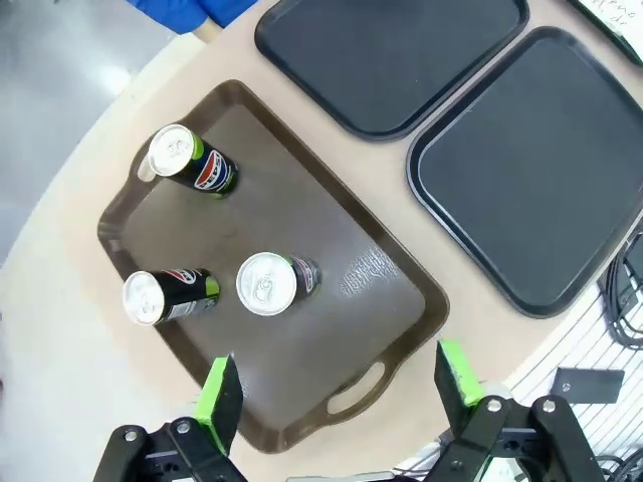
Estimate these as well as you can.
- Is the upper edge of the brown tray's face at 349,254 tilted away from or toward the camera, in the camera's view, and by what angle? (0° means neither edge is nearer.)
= away from the camera by 1°
